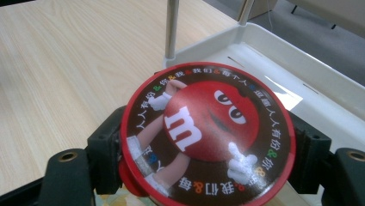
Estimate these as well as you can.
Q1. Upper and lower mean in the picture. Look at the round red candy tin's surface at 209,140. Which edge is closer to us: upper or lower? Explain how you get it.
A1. Normal (right, down, forward): (0.04, -0.54, -0.84)
Result: Lower

